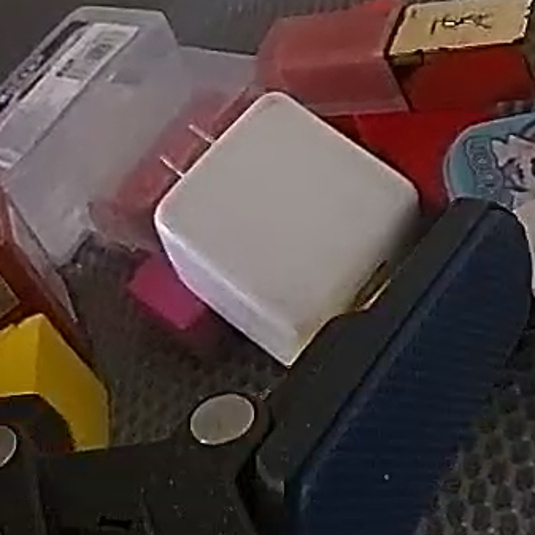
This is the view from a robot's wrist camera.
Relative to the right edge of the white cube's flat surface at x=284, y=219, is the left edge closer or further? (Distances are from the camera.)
further
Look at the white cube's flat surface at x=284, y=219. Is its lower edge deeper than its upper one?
no
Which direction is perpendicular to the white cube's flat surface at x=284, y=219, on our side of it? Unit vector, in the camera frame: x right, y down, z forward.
x=-0.22, y=-0.37, z=-0.90
